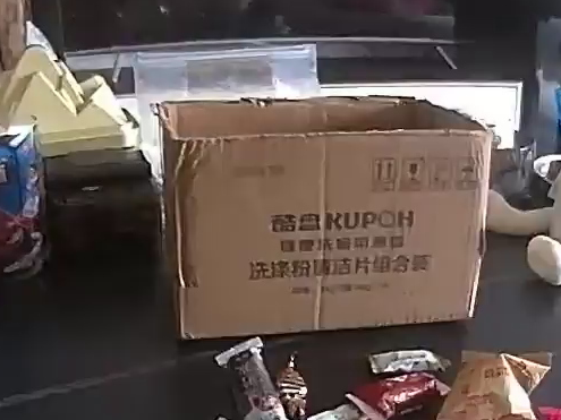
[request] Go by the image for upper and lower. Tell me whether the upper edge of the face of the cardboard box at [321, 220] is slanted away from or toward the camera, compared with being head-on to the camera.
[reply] toward
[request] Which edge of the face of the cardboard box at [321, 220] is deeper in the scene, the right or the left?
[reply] right
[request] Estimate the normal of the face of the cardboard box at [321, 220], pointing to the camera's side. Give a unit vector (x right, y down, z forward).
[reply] [0.19, 0.33, -0.93]
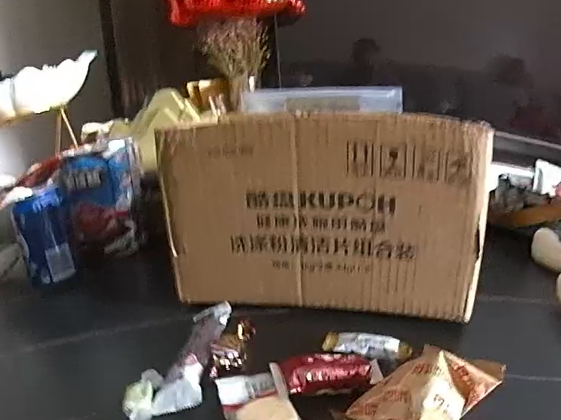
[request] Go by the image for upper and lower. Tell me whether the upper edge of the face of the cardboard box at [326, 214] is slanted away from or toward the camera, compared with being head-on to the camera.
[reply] toward
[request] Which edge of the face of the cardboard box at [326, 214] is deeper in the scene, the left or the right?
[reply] left
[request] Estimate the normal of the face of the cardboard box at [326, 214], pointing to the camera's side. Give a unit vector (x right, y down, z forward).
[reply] [-0.22, 0.26, -0.94]
